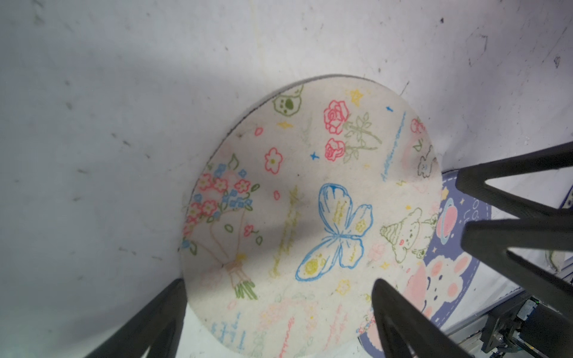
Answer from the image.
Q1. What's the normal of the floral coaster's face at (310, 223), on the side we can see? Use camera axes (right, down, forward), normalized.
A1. x=0.41, y=0.26, z=-0.88

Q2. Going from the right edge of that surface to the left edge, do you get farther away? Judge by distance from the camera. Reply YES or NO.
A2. NO

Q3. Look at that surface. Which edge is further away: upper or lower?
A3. Lower

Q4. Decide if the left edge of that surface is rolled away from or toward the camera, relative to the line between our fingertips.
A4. Toward

